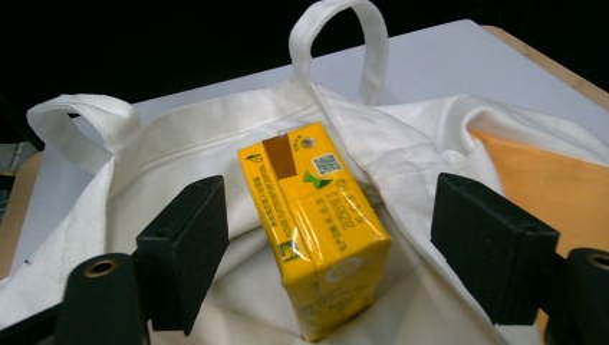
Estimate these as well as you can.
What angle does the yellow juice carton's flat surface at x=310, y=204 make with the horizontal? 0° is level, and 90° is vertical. 4 degrees
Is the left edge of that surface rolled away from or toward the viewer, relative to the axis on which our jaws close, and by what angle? away by 7 degrees
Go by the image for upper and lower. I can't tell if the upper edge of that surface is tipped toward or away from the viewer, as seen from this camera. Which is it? away
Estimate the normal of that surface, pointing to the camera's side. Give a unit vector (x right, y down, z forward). (-0.11, -0.58, -0.81)
